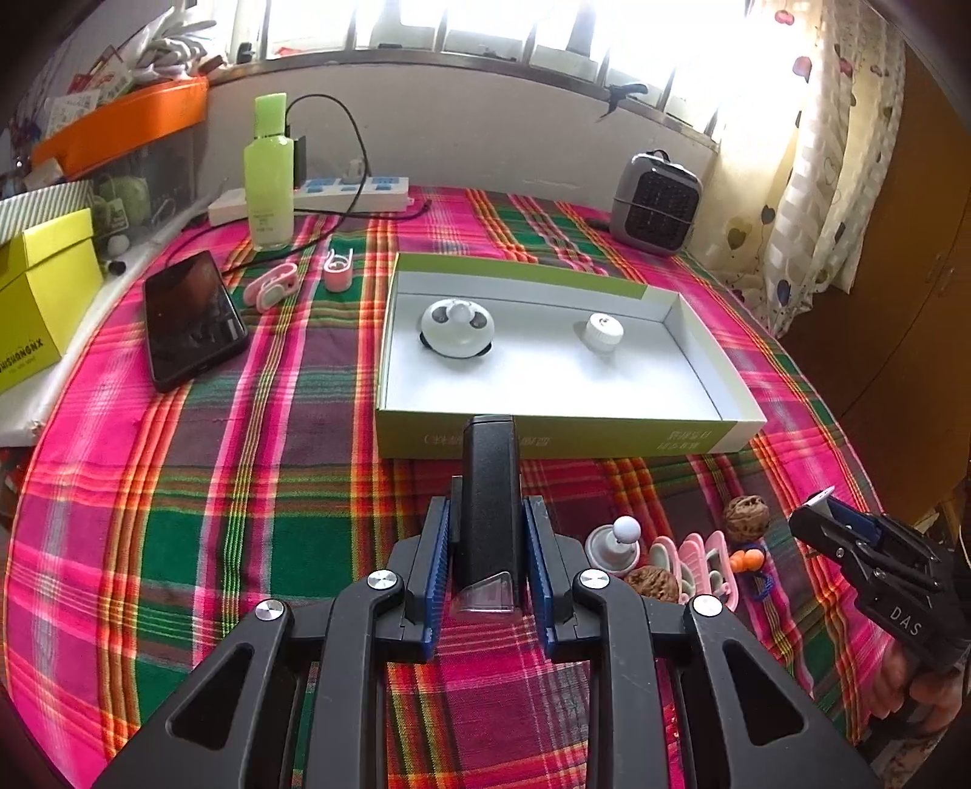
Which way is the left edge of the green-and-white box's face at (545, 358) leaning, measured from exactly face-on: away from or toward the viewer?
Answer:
Toward
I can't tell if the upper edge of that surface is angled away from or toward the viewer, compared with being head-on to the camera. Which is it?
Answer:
Away
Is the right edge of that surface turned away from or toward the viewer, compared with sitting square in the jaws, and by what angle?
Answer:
Away by 10°
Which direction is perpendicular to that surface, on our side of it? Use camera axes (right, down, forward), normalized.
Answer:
x=0.18, y=-0.66, z=-0.73
